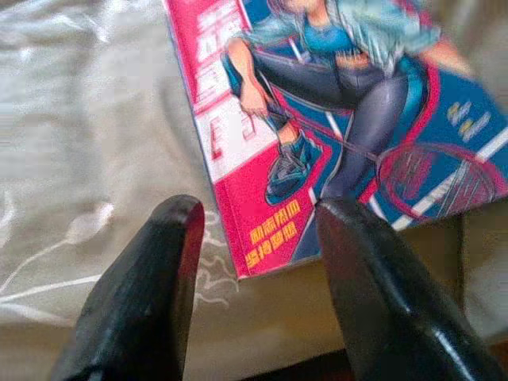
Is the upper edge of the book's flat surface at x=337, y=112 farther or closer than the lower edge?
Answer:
farther
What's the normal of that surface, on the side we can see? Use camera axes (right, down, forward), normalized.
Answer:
[-0.21, -0.35, -0.91]
